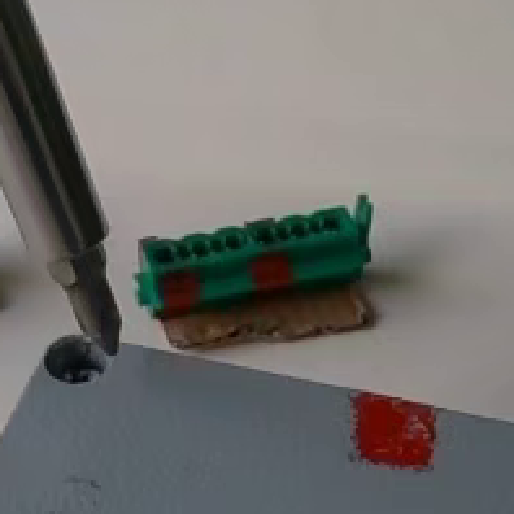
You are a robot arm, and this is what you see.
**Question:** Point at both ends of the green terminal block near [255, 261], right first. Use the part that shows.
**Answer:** [377, 240] and [135, 281]

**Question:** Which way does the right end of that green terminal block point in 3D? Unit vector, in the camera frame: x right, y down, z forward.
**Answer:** x=0.94, y=-0.15, z=0.30

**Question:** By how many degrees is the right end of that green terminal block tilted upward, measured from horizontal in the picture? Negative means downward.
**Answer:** 10

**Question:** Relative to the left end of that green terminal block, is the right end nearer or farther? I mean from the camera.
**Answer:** Farther.

